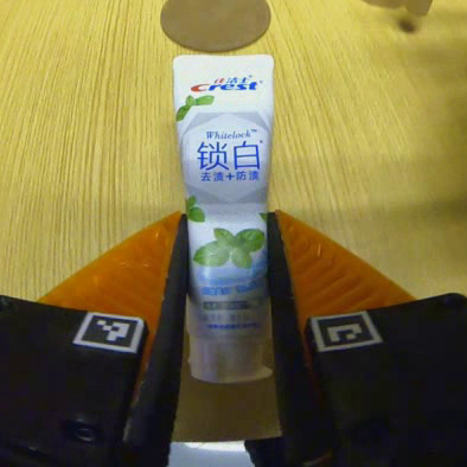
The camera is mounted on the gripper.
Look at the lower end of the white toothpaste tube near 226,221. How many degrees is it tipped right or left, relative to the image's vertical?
1° right
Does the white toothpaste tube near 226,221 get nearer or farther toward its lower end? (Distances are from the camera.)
farther
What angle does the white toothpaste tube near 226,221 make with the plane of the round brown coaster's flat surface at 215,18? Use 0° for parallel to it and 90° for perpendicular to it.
21°
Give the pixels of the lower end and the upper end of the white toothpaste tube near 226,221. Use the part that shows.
230,382 and 224,54
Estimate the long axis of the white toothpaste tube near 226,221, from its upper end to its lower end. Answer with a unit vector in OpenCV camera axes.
(0.02, 0.98, 0.20)
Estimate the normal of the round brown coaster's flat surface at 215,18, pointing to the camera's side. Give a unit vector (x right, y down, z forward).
(0.02, -0.17, -0.99)
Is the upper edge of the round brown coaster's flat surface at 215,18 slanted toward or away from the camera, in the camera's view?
away from the camera
